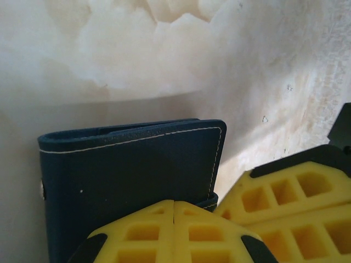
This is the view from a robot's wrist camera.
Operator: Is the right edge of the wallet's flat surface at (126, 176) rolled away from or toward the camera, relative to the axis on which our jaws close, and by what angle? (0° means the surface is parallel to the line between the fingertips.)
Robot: away by 37 degrees
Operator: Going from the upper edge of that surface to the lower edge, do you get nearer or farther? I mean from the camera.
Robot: farther
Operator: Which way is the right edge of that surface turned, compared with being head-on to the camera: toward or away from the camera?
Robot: away
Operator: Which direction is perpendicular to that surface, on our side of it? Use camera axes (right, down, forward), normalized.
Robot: (0.60, 0.28, -0.75)
